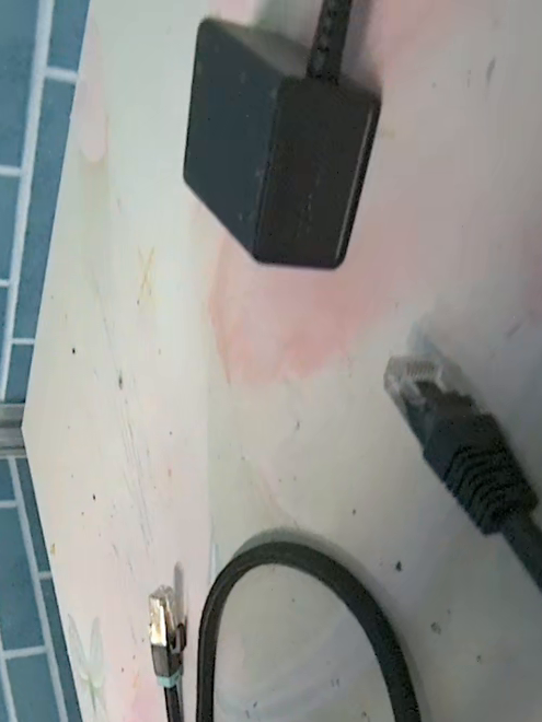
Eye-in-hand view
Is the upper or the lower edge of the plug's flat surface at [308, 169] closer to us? Upper
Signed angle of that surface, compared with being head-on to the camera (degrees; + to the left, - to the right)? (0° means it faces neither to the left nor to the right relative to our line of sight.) -25
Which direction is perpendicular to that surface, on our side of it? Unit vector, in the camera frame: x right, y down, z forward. (0.37, 0.44, -0.82)
